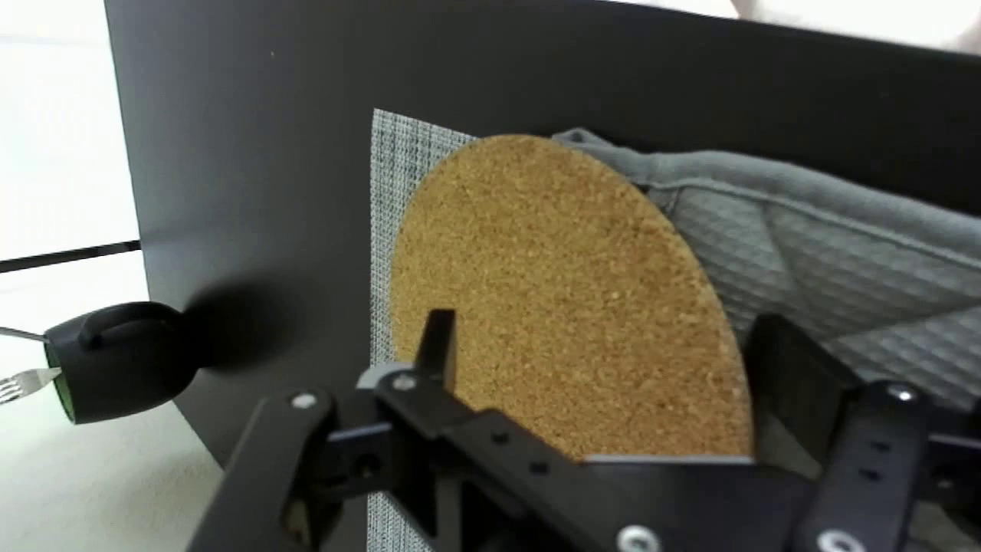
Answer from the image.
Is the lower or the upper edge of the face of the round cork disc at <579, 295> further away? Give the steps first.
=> Normal (right, down, forward): [-0.72, 0.17, -0.67]
Result: the lower edge
